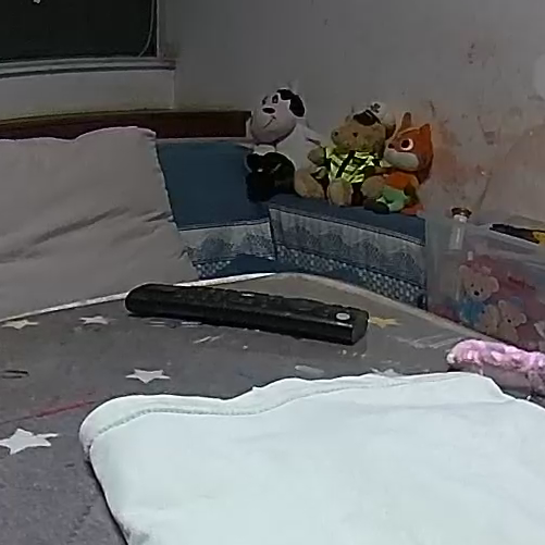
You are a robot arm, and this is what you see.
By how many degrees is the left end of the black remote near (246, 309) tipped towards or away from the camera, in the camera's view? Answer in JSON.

{"direction": "away", "degrees": 23}

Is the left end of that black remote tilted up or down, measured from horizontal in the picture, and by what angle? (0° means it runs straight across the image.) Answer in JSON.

{"direction": "up", "degrees": 8}

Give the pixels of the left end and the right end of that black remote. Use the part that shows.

(126, 296) and (366, 329)

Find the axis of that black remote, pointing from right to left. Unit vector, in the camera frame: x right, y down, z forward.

[-0.93, -0.12, 0.36]

